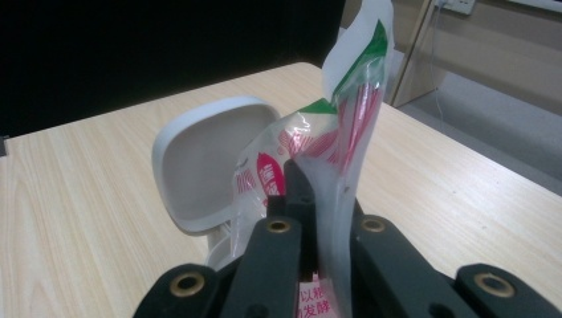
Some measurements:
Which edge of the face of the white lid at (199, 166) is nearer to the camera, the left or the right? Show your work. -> Normal (right, down, forward): [0.68, 0.49, -0.55]
Result: The left edge
